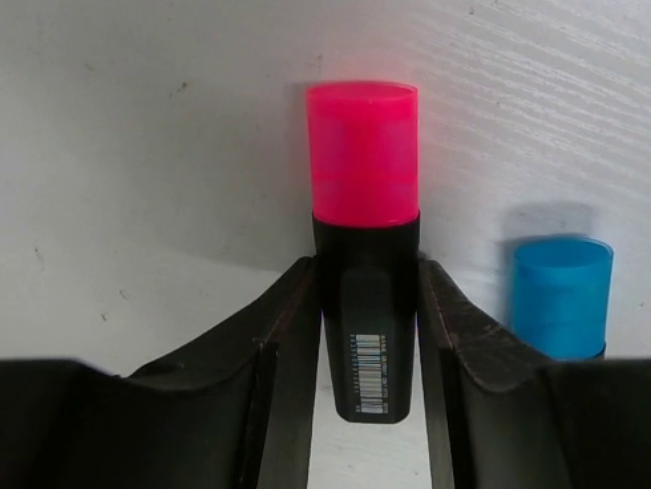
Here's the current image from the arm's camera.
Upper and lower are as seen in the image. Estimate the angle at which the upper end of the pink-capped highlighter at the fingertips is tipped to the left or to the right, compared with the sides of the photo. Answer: 3 degrees left
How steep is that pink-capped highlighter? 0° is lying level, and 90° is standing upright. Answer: 0 degrees
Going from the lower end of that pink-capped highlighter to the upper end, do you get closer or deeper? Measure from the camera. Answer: closer
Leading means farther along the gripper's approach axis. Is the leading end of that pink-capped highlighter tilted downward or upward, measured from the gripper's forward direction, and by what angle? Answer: 65 degrees up
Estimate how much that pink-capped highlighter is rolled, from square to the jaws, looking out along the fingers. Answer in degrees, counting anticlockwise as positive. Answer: 1
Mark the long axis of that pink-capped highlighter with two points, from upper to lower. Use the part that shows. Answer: <357, 81> and <377, 423>
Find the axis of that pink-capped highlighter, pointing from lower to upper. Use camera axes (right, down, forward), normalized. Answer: [-0.09, -0.87, -0.48]
